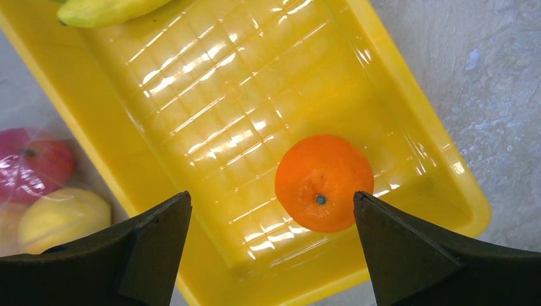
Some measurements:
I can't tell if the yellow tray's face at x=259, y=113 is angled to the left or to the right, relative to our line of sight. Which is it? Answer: left
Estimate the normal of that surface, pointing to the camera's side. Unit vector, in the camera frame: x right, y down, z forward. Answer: x=-0.24, y=0.19, z=-0.95
